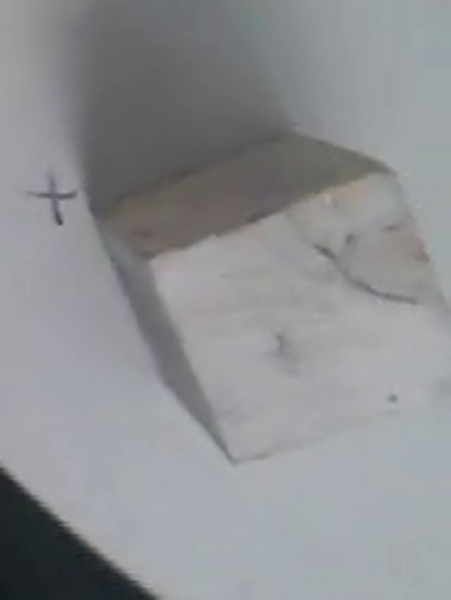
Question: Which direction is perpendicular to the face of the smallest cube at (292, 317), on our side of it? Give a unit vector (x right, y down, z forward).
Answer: [0.30, 0.26, -0.92]

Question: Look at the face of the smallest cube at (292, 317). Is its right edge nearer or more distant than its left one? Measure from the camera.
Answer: more distant

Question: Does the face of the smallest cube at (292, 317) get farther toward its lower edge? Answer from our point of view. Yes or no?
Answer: yes

